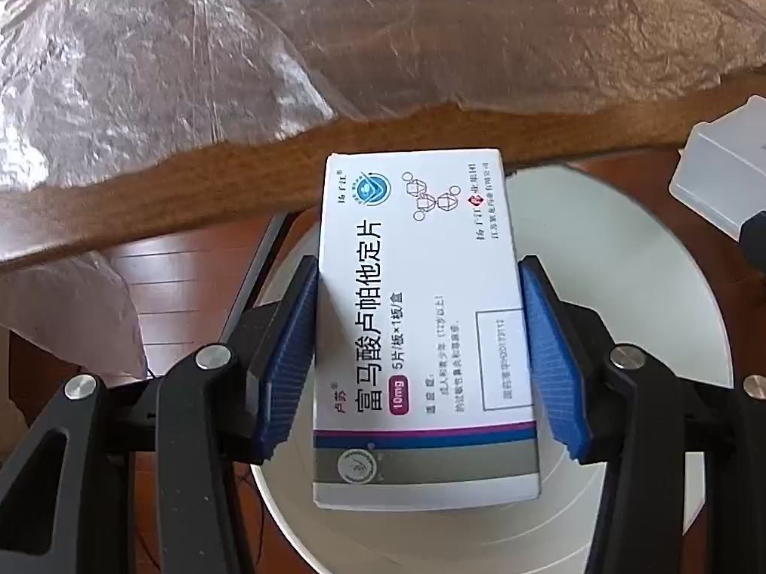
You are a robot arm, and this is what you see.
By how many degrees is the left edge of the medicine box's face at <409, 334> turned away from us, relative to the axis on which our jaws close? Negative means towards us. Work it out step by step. Normal (right, down, forward): [-0.07, -0.33, -0.94]
Line between the fingertips: [1.00, 0.01, -0.06]
Result: 1
